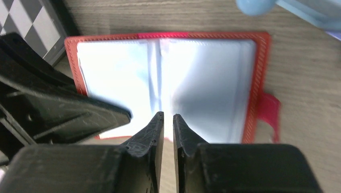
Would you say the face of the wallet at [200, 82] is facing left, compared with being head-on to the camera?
Yes

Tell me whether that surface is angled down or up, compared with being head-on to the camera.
Down

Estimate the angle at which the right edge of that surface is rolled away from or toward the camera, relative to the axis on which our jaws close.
Toward the camera by 25°

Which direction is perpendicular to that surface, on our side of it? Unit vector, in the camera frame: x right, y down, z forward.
(-0.43, 0.35, -0.83)

